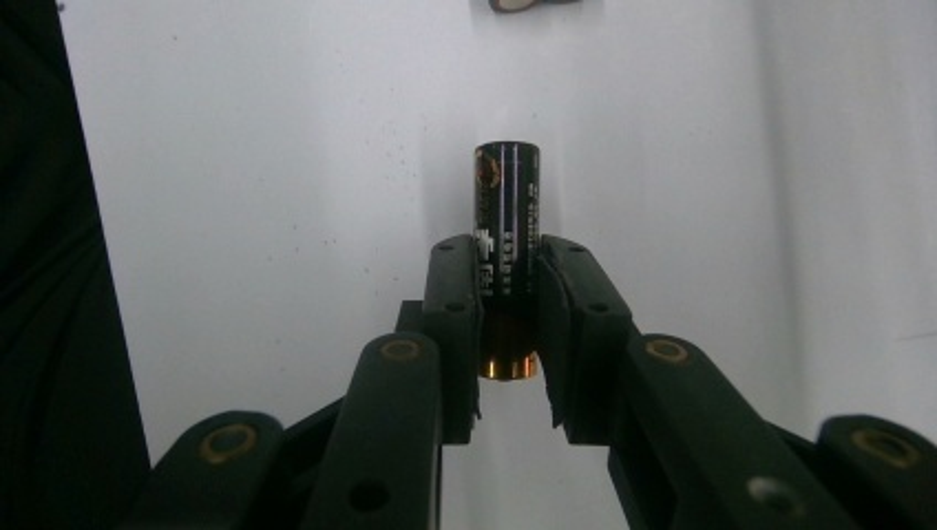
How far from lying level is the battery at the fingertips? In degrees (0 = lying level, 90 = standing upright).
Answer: 1 degree
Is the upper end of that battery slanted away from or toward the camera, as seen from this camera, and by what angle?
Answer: toward the camera by 5 degrees
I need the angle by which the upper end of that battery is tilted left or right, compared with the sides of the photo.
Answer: left by 1 degree
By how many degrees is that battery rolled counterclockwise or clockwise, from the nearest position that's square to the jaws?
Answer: counterclockwise by 2 degrees
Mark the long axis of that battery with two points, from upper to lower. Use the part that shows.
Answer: x=505, y=142 and x=509, y=378
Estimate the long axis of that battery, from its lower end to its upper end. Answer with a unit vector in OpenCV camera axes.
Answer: (-0.02, -1.00, -0.09)
